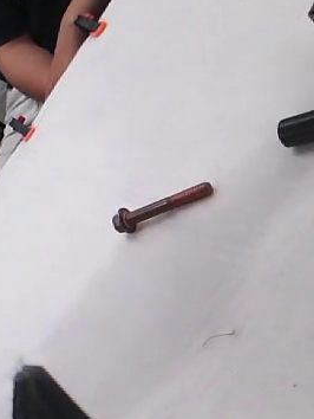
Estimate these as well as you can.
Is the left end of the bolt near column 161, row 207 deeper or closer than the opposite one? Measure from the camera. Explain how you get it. Ends: left column 113, row 226; right column 212, row 186
Axis, right to left (right, down, forward): x=-0.85, y=0.36, z=0.39
Result: Deeper
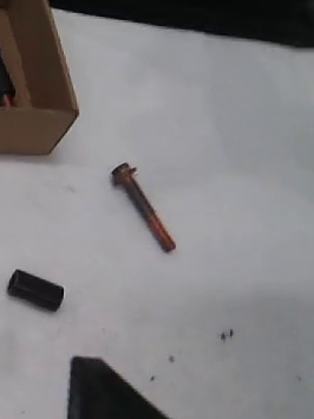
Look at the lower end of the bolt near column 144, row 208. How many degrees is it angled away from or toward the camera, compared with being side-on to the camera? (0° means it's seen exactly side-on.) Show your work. Ends: lower column 171, row 250; upper column 117, row 166
Axis, upper to lower (right, down, forward): x=0.52, y=0.85, z=-0.07
Result: Toward the camera by 5°
